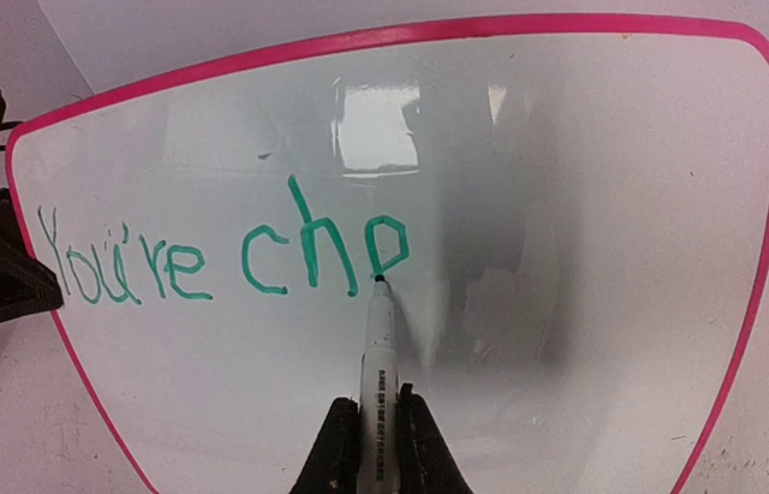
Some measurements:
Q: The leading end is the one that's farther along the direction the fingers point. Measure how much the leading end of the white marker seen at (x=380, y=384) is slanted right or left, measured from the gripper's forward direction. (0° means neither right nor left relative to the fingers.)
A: Right by 1 degree
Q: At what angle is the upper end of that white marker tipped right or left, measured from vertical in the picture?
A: Right by 1 degree
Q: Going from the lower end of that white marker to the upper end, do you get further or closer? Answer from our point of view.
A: Further
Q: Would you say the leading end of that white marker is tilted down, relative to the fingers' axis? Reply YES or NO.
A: YES
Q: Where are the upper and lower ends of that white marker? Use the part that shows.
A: (x=381, y=275) and (x=378, y=493)
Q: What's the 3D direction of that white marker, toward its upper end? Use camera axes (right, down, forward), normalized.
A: [0.00, -0.38, 0.93]
